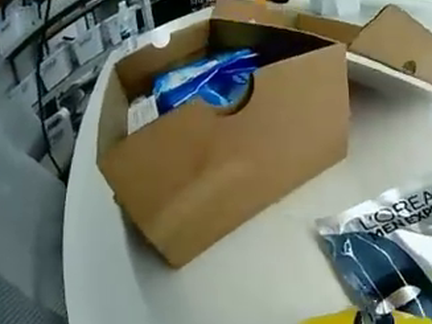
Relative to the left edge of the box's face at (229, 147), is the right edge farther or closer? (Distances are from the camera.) Farther
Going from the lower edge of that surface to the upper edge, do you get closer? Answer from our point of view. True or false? True
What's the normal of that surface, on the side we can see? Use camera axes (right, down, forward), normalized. (0.35, 0.45, -0.82)
